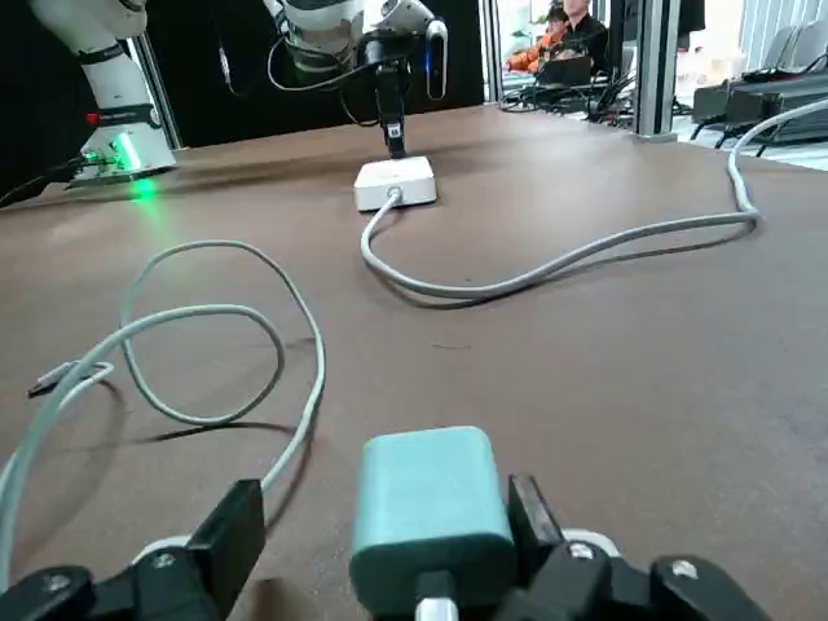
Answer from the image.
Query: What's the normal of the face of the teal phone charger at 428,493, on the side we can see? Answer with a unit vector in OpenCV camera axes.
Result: [-0.12, -0.89, -0.44]
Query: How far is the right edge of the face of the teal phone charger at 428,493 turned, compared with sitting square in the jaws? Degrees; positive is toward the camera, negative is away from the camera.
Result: 6
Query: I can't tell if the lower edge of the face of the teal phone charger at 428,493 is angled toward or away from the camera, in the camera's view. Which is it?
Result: toward
